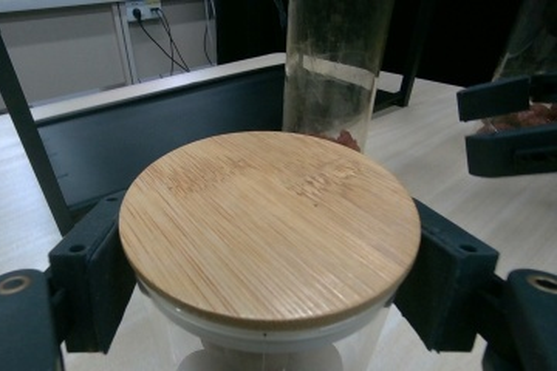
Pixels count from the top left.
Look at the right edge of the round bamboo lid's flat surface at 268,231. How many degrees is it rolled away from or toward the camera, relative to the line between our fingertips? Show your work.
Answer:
Normal (right, down, forward): (0.05, -0.81, -0.58)
Line between the fingertips: (0.99, 0.00, 0.15)
Result: 2 degrees toward
